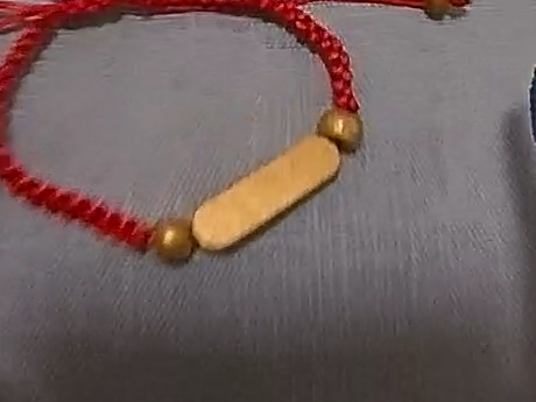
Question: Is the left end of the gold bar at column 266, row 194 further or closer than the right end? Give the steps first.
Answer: Ends: left column 194, row 240; right column 336, row 146
Axis, right to left (right, down, forward): [-0.80, 0.56, -0.20]
Result: Closer

